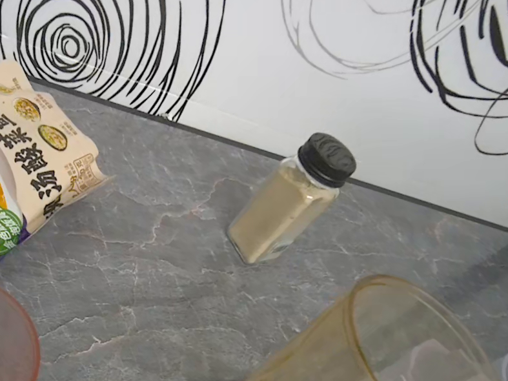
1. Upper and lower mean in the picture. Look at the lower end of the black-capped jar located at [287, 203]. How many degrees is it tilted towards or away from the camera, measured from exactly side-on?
away from the camera by 27°
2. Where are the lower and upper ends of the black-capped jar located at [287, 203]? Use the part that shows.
[238, 256] and [343, 143]
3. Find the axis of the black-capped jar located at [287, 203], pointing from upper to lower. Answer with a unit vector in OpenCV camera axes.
x=-0.57, y=0.67, z=0.47
